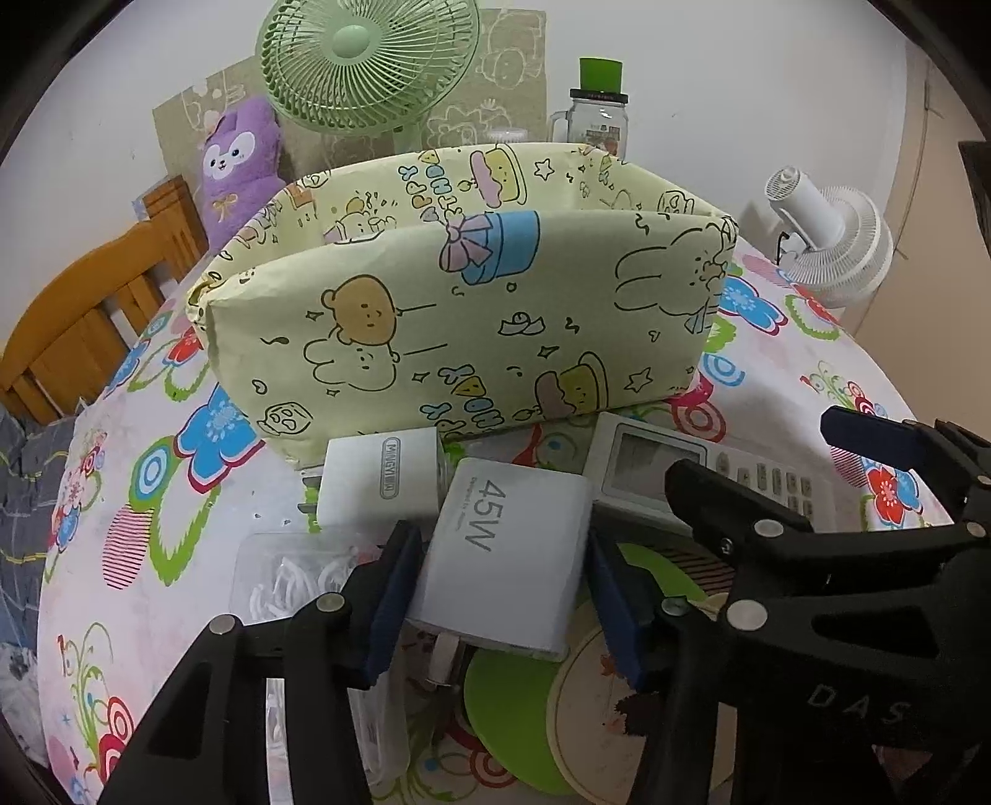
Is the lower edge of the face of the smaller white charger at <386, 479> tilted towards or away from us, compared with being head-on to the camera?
Towards
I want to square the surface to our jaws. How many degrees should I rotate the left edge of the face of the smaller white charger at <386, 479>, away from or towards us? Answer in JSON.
{"turn": "towards", "degrees": 2}
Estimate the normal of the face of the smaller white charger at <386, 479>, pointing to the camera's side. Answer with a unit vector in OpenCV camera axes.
(-0.03, -0.68, -0.73)
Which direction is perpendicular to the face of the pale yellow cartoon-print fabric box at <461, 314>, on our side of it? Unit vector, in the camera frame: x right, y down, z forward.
(0.22, 0.71, -0.66)
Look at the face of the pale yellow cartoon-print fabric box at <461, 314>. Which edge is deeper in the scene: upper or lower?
Lower
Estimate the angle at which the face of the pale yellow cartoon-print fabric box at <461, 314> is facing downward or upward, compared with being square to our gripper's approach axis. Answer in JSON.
{"direction": "down", "degrees": 36}
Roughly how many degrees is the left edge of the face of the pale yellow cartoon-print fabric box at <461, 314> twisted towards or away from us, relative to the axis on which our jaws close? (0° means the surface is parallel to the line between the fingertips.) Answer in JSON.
{"direction": "towards", "degrees": 13}
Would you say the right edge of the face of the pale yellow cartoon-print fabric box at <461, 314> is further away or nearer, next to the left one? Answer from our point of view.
Further away
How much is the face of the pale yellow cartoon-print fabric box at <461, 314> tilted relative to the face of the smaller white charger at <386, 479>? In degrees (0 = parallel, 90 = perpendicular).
89 deg
